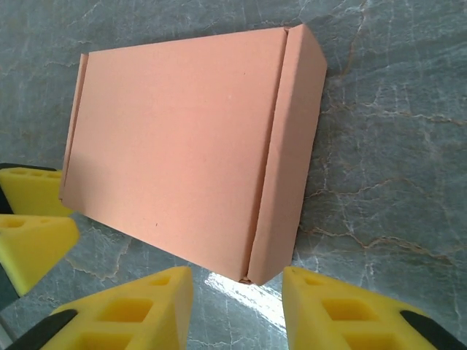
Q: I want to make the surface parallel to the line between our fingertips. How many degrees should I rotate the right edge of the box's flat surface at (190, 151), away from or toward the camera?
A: turn it away from the camera by 32 degrees
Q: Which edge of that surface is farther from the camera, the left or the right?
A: left
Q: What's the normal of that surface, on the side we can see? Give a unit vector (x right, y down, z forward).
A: [-0.54, -0.07, -0.84]
